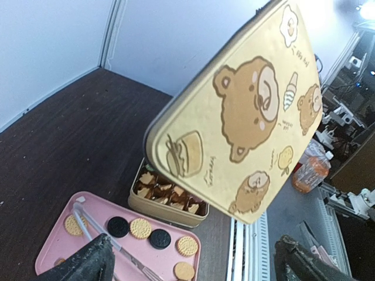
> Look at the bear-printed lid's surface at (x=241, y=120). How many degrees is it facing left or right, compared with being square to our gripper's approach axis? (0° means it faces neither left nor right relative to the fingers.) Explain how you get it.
Normal (right, down, forward): x=0.54, y=0.33, z=-0.77
Fingers: x=0.03, y=-0.38, z=0.92
Result: Right by 34°
